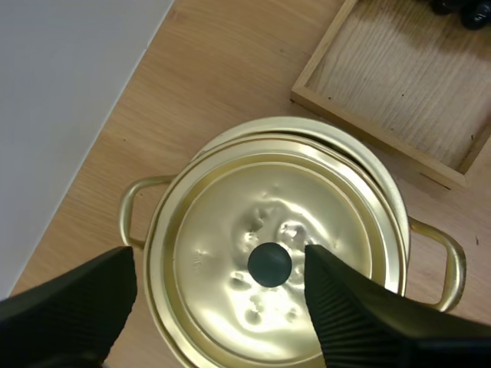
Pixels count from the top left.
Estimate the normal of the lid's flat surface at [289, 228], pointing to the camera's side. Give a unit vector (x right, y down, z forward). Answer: x=-0.11, y=-0.02, z=-0.99
